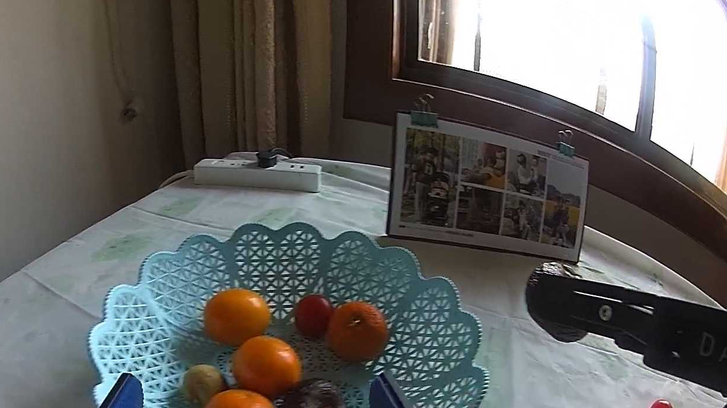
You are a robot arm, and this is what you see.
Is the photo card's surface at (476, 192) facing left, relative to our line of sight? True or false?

False.

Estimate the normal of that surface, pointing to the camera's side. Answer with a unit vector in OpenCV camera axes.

x=0.13, y=0.07, z=-0.99

